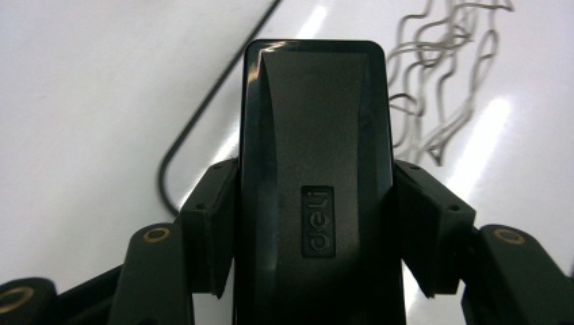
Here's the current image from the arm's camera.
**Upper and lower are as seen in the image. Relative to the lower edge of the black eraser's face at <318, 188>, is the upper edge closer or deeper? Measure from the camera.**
Deeper

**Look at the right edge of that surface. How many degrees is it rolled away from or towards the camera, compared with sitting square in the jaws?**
2° away from the camera

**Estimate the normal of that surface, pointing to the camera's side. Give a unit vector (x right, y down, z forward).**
(0.04, -0.26, -0.96)

